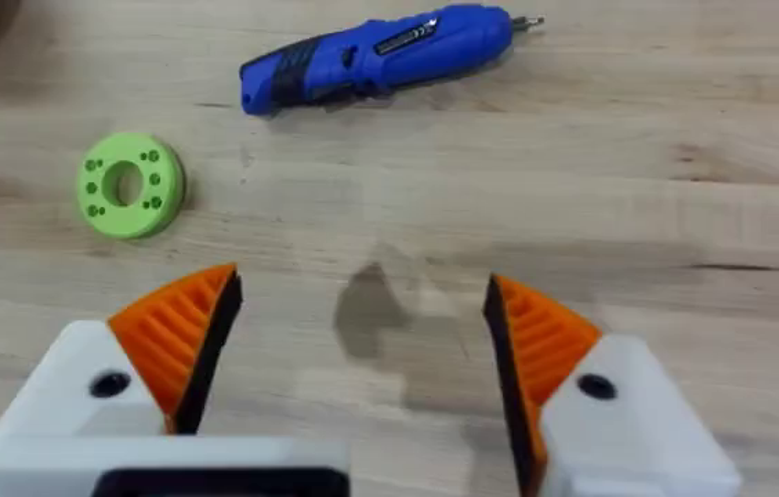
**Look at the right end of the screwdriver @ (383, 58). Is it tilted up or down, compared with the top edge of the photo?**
up

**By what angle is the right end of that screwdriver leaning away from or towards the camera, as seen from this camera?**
4° towards the camera

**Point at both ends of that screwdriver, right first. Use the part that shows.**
(542, 22) and (237, 92)

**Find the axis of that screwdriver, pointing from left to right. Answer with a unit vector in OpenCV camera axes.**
[0.98, -0.15, -0.11]

